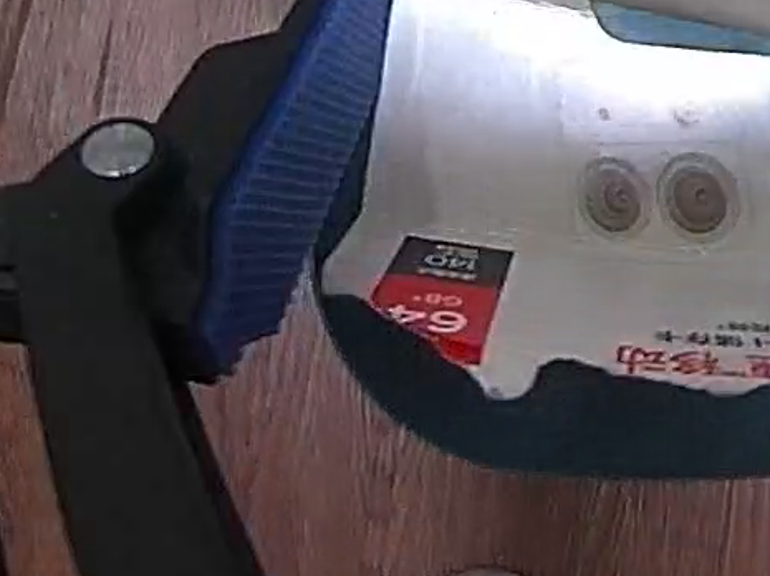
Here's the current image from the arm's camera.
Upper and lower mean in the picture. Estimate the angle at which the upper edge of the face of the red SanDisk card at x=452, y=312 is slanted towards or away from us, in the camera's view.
51° away.
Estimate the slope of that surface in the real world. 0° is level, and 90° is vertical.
59°.
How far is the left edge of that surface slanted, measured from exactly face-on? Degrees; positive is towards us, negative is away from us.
4
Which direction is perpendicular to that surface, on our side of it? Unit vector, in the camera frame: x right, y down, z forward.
[0.02, -0.79, -0.61]
